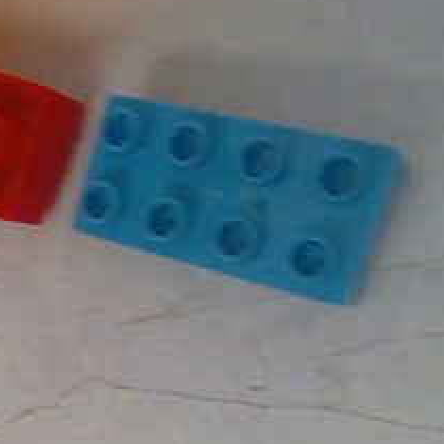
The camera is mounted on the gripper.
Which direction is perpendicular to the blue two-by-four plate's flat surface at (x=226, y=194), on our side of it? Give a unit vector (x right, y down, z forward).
x=-0.31, y=-0.10, z=-0.95
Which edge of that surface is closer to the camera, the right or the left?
The right edge.
